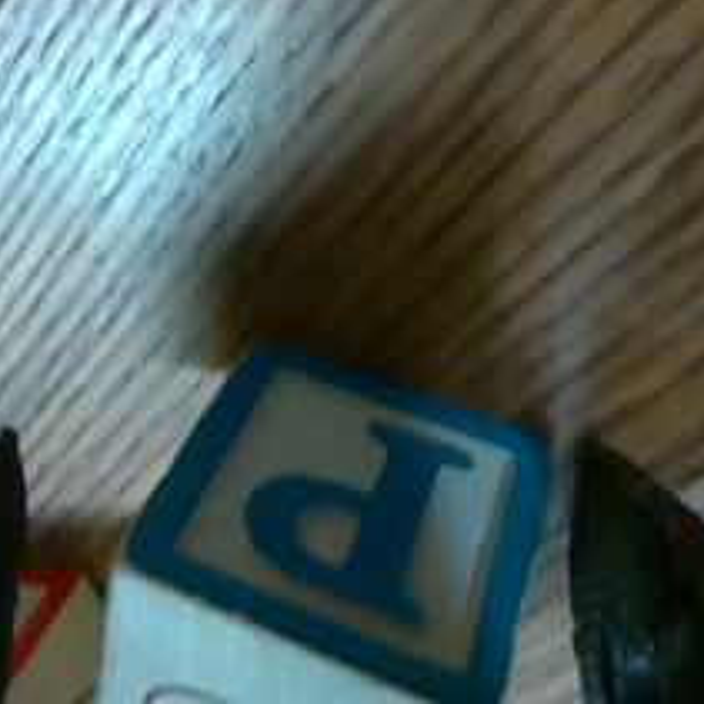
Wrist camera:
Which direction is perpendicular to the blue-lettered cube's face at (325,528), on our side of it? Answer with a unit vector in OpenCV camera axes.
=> x=0.17, y=-0.74, z=-0.65
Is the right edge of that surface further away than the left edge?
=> Yes
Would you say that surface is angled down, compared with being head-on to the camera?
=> No
